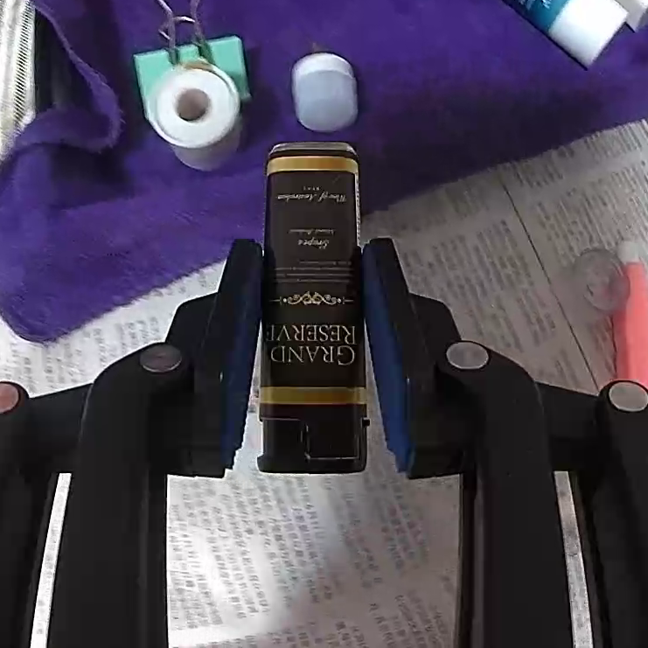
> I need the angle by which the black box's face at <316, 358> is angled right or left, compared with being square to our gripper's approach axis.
1 deg left
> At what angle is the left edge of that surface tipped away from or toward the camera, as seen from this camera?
1 deg toward the camera
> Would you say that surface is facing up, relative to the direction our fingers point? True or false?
true
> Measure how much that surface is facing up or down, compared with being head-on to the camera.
2 deg up
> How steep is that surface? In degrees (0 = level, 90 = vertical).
8 deg
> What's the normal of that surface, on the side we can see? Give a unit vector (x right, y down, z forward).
x=0.03, y=-0.11, z=-0.99
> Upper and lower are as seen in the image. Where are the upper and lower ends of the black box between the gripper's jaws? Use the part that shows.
<313, 142> and <313, 474>
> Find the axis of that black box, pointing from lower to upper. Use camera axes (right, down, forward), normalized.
x=-0.01, y=-0.99, z=0.13
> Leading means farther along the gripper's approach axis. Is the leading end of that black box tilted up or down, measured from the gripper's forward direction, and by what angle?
45 deg up
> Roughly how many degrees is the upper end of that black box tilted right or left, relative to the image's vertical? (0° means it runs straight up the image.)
0 deg
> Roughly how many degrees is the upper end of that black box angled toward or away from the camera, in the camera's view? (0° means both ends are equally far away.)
10 deg away from the camera
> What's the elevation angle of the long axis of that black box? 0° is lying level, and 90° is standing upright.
5 deg
